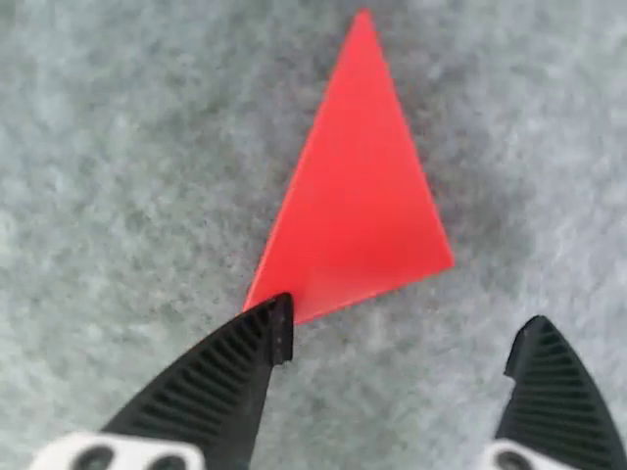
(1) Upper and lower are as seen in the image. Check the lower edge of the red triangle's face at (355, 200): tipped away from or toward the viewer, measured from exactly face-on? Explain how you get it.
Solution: Normal (right, down, forward): (-0.09, 0.27, -0.96)
Result: Away
